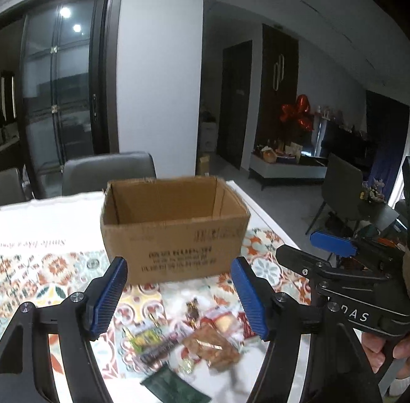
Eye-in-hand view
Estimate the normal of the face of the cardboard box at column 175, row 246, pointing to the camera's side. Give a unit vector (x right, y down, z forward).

(0.28, 0.54, -0.79)

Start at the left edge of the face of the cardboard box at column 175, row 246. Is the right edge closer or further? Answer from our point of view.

further

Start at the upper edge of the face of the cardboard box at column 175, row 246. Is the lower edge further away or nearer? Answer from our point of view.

further away

